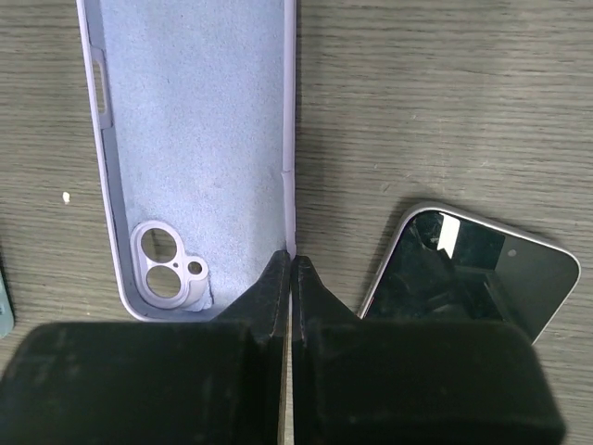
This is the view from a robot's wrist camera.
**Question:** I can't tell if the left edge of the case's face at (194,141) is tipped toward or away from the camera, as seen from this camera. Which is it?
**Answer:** Away from the camera.

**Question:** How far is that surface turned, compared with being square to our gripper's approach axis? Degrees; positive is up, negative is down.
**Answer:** 34

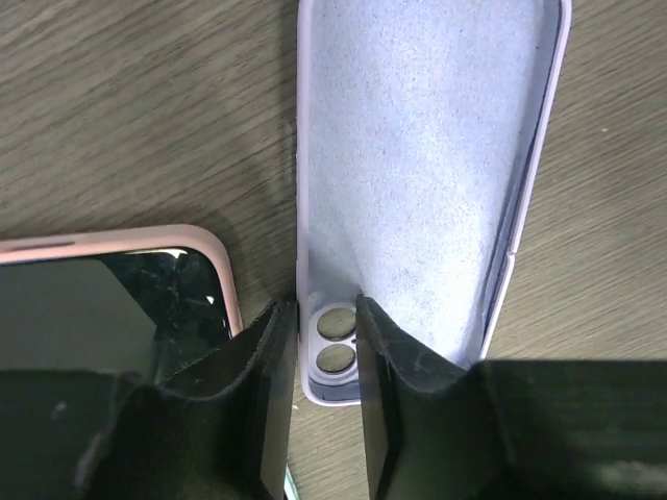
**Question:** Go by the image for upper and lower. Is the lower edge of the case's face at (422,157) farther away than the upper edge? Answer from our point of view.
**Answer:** Yes.

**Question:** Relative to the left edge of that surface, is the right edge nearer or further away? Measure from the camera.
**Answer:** Further away.

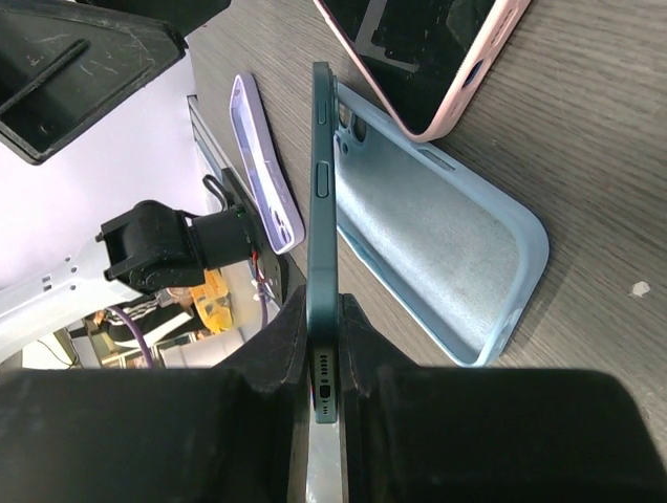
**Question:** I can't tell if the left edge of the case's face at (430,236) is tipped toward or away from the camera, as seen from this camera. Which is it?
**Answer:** Away from the camera.

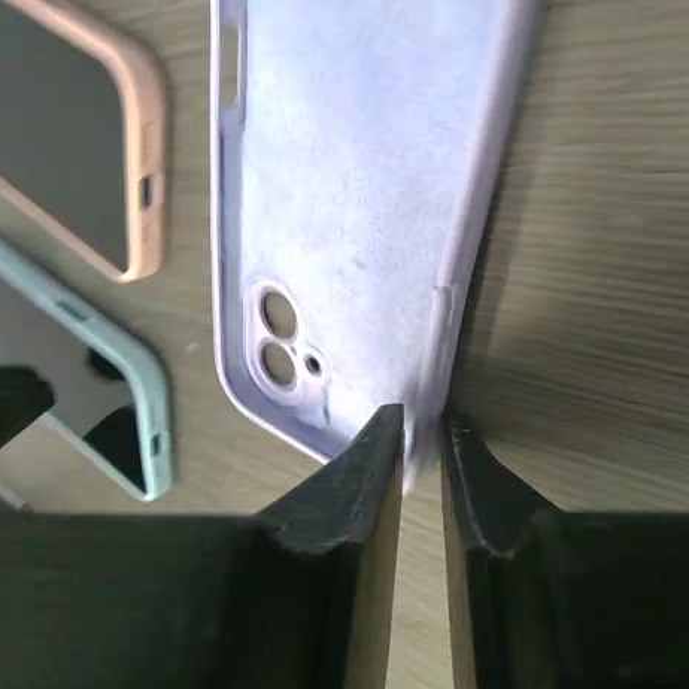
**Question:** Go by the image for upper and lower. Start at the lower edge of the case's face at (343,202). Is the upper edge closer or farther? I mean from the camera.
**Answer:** Closer.

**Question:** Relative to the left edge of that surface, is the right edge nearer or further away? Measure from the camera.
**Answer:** Nearer.

